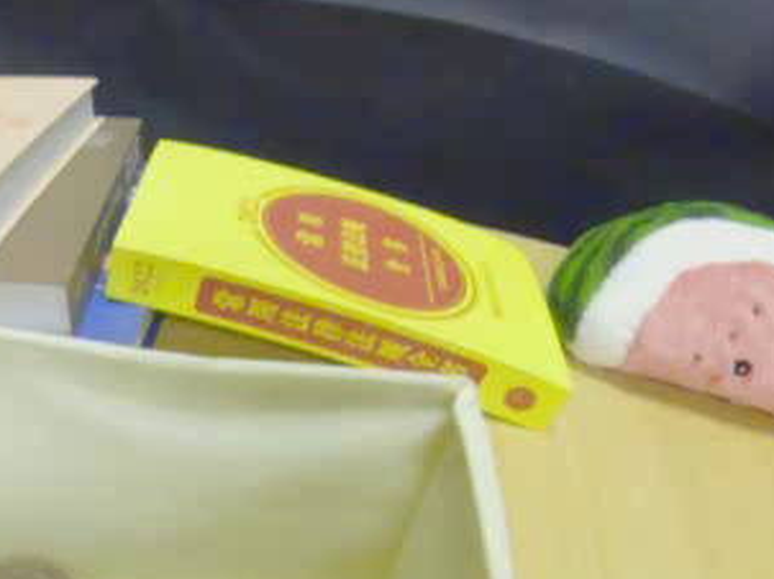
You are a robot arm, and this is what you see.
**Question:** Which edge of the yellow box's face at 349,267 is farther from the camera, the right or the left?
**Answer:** The right edge

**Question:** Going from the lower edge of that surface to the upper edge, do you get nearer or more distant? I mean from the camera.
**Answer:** More distant

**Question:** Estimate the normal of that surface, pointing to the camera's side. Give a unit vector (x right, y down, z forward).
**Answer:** (0.37, -0.78, -0.50)

